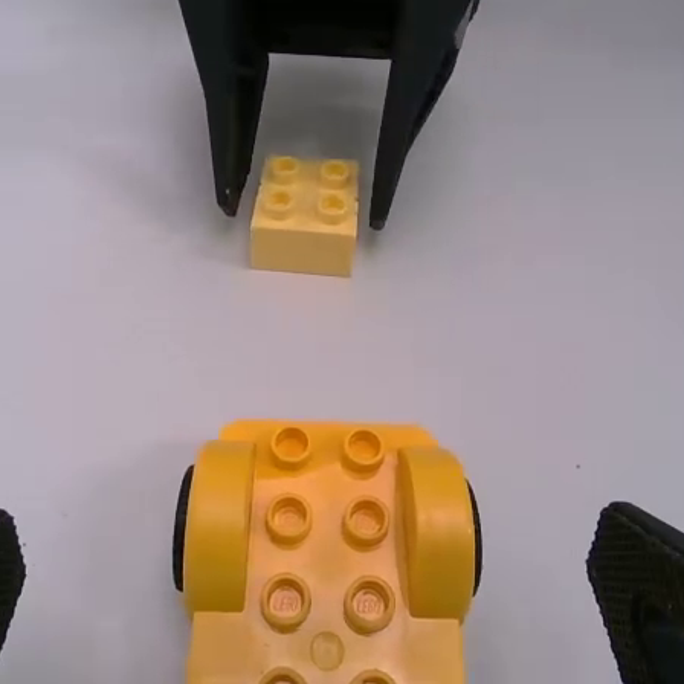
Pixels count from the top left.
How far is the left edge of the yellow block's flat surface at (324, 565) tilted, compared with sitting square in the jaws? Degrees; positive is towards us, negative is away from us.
2
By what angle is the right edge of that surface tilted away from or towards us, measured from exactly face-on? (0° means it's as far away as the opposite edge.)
away by 4°
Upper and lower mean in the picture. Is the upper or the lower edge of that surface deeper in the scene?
upper
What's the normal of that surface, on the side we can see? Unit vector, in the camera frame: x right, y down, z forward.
x=0.08, y=-0.58, z=-0.81
